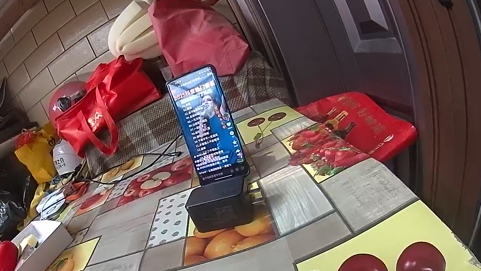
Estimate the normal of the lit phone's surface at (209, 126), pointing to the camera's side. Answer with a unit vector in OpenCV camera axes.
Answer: x=-0.15, y=0.05, z=-0.99
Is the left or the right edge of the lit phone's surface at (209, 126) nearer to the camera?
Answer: right
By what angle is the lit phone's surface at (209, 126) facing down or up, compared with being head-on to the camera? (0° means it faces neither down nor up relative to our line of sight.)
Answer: down by 1°
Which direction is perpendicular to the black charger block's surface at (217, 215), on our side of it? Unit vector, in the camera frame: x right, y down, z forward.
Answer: x=-0.09, y=0.28, z=-0.96
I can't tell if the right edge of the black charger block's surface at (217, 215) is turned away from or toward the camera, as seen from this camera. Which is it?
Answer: toward
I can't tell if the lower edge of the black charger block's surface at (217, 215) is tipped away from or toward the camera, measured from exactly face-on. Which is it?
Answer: away
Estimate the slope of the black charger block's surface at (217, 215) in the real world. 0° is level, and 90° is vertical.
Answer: 85°
